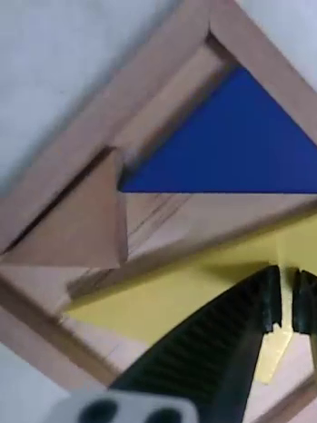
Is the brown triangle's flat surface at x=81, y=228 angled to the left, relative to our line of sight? yes
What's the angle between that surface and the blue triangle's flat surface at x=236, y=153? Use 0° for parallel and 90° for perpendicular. 3 degrees
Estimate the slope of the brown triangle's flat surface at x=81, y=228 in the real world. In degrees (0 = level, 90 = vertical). 3 degrees
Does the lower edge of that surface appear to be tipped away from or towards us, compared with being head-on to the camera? away
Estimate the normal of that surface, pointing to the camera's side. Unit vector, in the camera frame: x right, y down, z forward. (-0.28, 0.28, -0.92)
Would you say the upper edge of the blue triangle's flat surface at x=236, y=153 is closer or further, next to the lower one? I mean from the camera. closer
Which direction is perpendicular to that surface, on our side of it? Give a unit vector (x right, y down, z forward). (-0.23, 0.29, -0.93)
